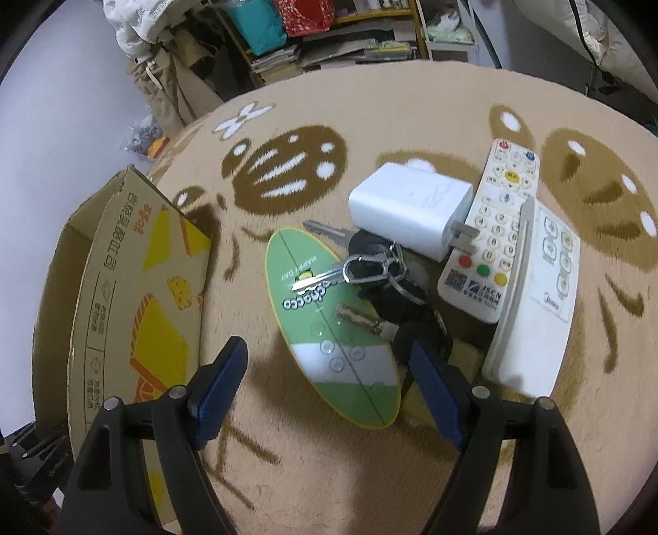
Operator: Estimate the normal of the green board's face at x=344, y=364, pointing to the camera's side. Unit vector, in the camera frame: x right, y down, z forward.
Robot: x=-0.28, y=-0.33, z=-0.90
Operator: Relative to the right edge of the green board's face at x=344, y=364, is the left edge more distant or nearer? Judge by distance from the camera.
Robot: More distant.
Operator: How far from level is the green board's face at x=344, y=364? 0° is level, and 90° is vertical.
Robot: 5°.
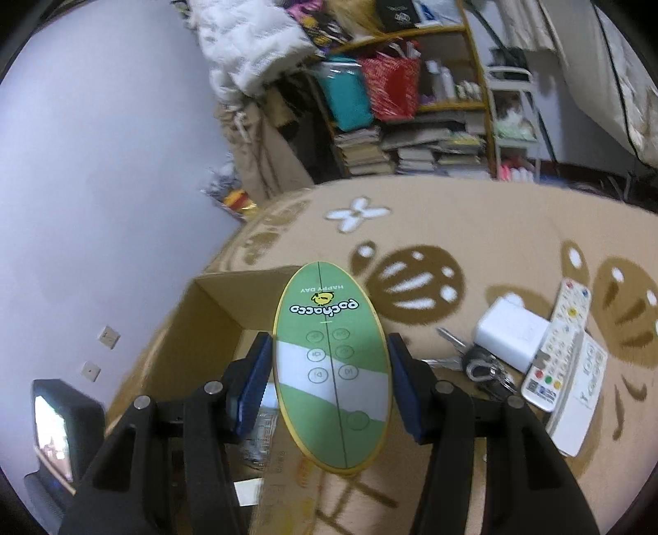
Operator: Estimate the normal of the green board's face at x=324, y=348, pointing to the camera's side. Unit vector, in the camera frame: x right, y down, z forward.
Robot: x=-0.03, y=-0.76, z=-0.65
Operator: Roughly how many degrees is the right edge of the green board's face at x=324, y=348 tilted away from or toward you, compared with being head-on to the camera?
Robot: Toward by 3°.
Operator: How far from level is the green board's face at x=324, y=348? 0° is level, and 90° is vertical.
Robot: 19°.
